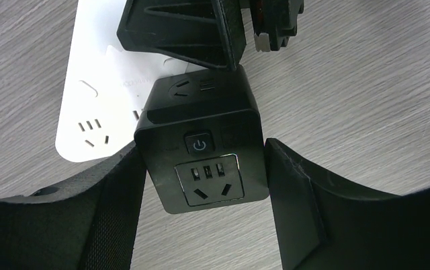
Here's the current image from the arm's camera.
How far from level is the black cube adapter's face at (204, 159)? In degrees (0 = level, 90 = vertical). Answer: 10°
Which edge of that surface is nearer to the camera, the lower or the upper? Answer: the upper edge
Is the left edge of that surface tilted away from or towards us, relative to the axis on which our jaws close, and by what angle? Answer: 0°
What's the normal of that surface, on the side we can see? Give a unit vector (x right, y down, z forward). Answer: x=0.00, y=0.52, z=-0.86
